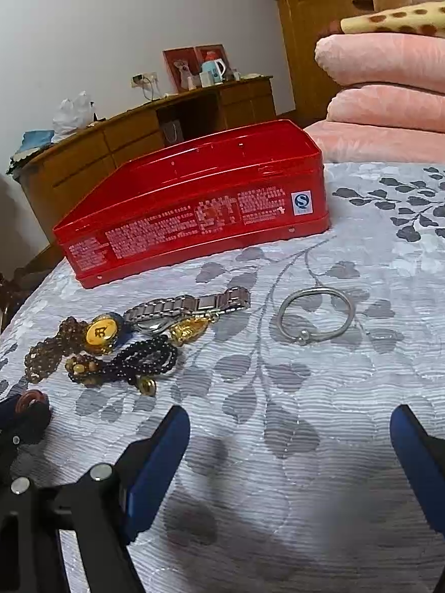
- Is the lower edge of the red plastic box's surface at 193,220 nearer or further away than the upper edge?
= further away
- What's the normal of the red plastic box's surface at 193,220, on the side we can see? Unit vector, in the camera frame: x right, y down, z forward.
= [-0.04, 0.62, -0.78]
